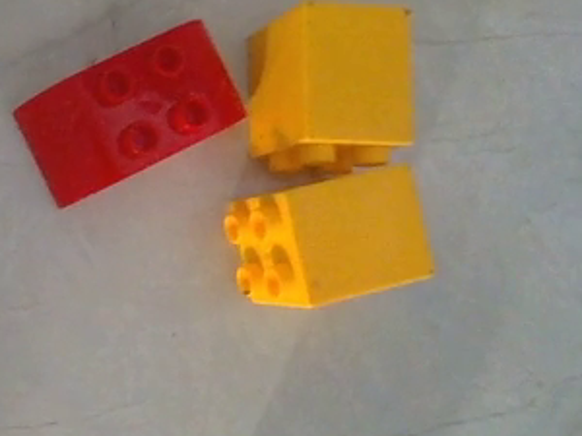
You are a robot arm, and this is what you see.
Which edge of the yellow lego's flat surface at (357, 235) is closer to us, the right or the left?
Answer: The left edge.
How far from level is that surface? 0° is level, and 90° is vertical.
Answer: 1°.
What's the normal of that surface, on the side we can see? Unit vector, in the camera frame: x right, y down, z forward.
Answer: x=0.49, y=-0.06, z=-0.87
